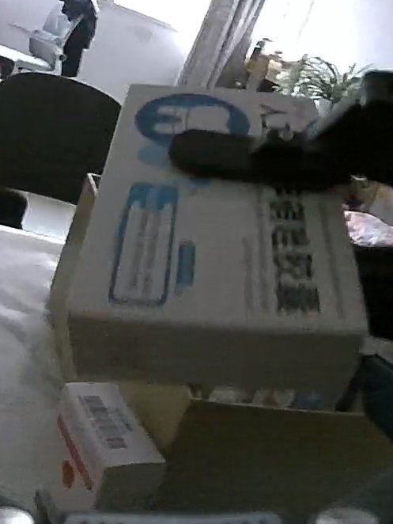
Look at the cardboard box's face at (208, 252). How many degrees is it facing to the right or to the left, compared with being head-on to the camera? to the right by 6 deg
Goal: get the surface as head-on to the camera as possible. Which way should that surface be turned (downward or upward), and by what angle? turn it downward by 44 deg
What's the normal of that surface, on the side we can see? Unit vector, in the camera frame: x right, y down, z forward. [0.06, -0.68, -0.73]
